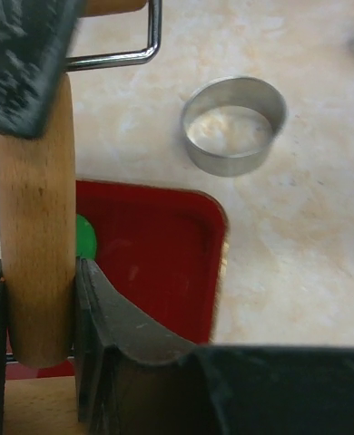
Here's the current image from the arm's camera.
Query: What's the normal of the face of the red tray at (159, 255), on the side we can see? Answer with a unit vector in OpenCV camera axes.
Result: x=-0.06, y=-0.32, z=-0.95
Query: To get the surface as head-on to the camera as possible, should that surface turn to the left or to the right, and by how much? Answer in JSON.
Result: {"turn": "right", "degrees": 6}
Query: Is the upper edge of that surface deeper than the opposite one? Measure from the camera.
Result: Yes.
